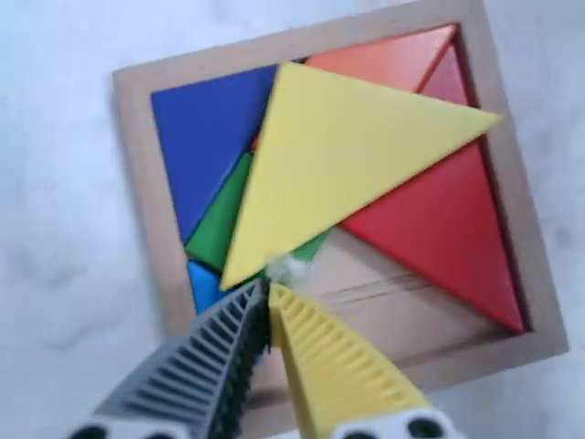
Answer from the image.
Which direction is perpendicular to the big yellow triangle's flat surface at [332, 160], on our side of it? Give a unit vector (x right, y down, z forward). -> x=0.01, y=-0.09, z=-1.00
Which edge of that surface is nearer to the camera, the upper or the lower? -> The lower edge
